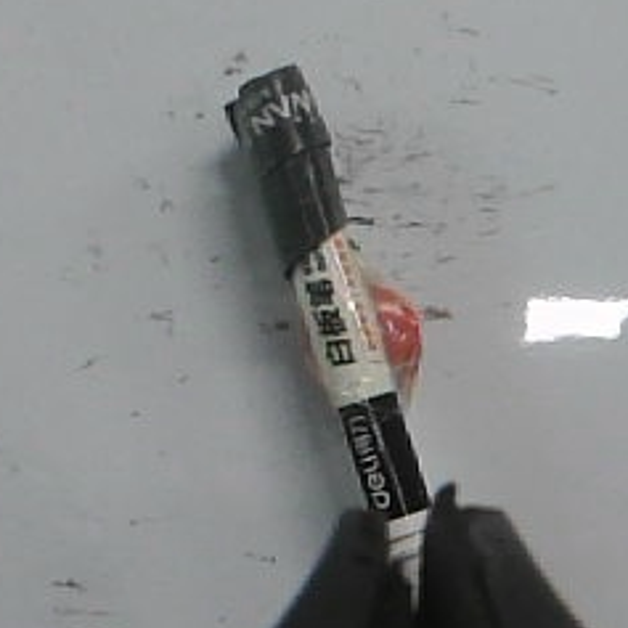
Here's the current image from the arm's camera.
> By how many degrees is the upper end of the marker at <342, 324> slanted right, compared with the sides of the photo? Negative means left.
-17
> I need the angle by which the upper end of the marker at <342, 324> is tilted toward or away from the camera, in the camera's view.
away from the camera by 5°
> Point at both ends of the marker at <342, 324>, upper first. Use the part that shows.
<262, 73> and <421, 575>
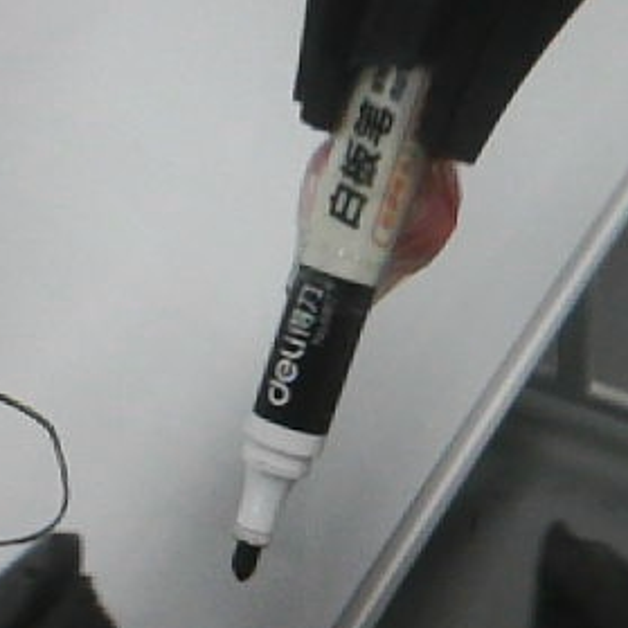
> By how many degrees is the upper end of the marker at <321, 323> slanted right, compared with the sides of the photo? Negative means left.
18
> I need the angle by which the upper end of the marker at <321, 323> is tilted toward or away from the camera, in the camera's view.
toward the camera by 8°
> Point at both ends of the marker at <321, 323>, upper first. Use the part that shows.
<405, 63> and <237, 579>
